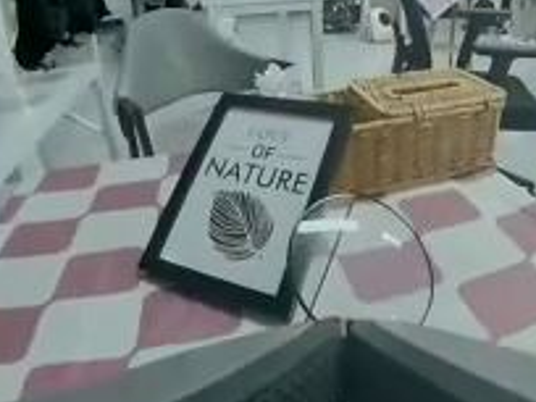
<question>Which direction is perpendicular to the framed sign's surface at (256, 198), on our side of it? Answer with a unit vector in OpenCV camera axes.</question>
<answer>[-0.32, -0.40, -0.86]</answer>
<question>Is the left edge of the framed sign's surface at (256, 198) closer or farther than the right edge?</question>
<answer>farther</answer>
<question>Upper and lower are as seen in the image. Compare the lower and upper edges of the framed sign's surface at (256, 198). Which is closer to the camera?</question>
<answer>lower</answer>
